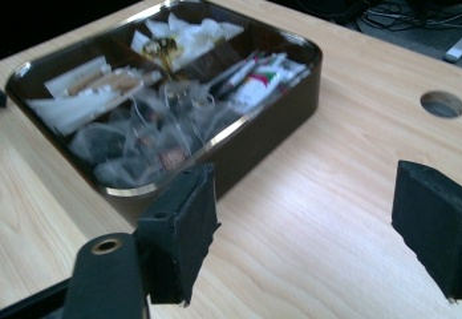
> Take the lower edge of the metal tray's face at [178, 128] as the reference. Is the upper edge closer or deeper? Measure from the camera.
deeper
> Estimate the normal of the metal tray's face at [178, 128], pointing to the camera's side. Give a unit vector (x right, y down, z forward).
(-0.14, -0.64, -0.75)
